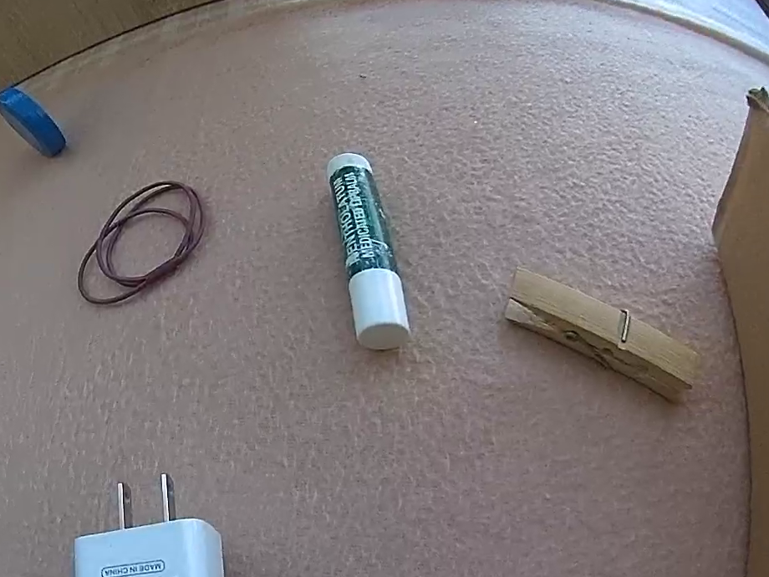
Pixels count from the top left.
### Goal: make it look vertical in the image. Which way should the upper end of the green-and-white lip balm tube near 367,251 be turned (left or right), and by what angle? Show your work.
Ends: upper 342,153; lower 386,350
Result: Turn it 12 degrees right

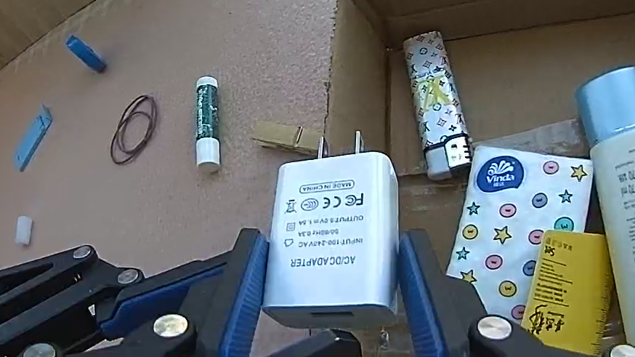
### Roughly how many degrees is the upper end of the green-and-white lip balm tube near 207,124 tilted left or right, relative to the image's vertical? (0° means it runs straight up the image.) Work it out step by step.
Ends: upper 207,76; lower 208,171
Result: 1 degree left

